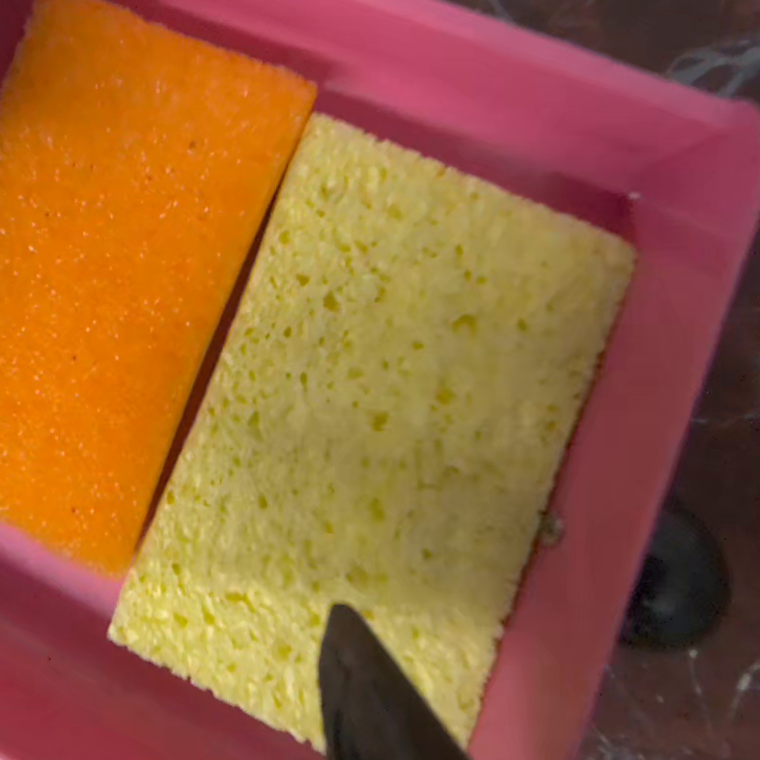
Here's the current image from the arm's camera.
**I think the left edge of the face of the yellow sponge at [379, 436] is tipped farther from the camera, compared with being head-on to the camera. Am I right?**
No.

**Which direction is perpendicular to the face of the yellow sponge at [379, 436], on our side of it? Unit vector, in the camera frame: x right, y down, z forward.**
[0.21, 0.04, -0.98]

